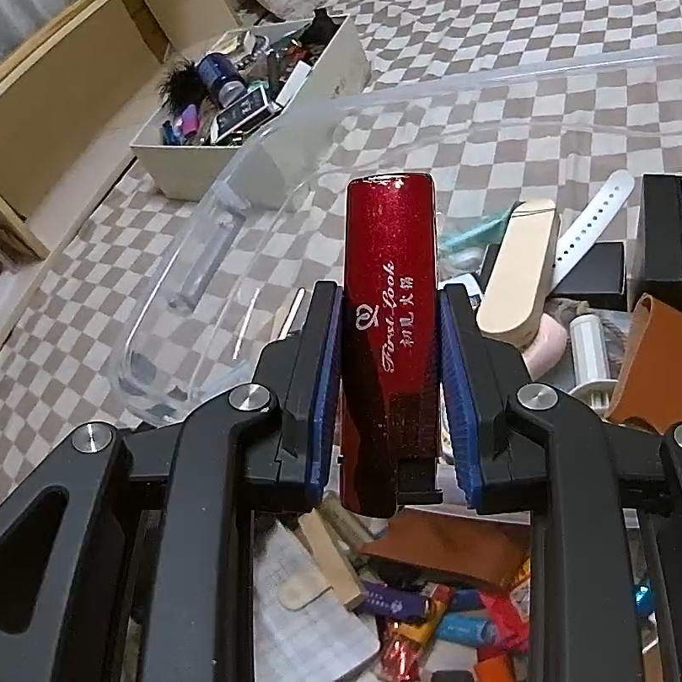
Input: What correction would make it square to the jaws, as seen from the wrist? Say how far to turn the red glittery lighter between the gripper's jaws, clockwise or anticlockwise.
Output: 0°
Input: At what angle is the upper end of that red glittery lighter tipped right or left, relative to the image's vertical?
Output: 0°
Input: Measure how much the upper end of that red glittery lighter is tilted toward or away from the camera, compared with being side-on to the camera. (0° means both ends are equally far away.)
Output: away by 6°
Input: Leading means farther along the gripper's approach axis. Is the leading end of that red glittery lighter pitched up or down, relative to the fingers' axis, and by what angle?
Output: up by 49°
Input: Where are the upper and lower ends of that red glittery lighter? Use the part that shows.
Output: x=391, y=172 and x=388, y=517
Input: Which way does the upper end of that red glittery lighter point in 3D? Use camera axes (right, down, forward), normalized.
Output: (0.03, -0.99, 0.11)
